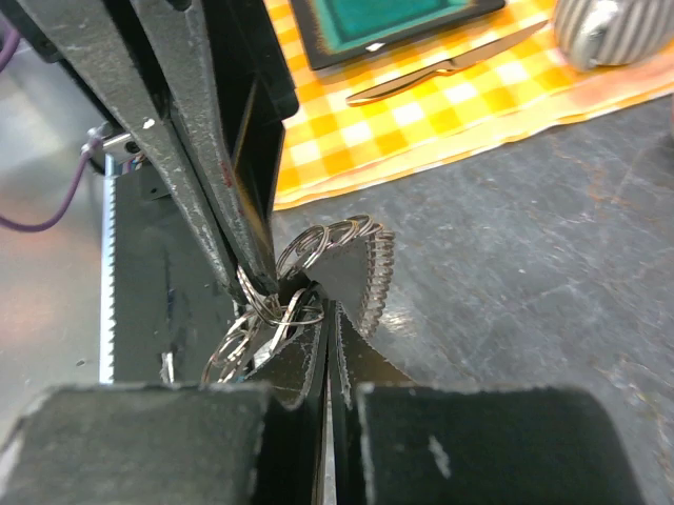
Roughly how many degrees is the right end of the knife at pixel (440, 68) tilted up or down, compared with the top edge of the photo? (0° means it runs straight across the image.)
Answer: up by 21 degrees
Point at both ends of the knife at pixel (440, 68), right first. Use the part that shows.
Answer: (548, 27) and (347, 104)
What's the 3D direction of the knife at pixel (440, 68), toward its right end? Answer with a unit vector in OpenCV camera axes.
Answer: [0.93, -0.35, -0.04]
